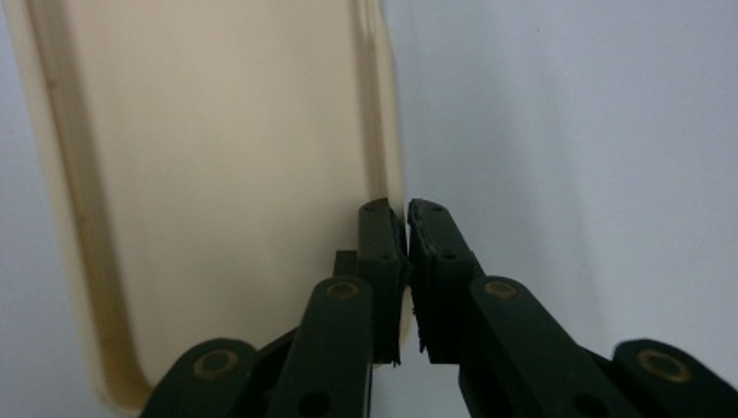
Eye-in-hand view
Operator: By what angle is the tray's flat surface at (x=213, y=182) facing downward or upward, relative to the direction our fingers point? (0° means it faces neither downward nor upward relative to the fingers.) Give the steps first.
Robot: Normal (right, down, forward): [0.25, 0.14, -0.96]
Fingers: [-0.01, -0.31, 0.95]
Result: up by 10 degrees
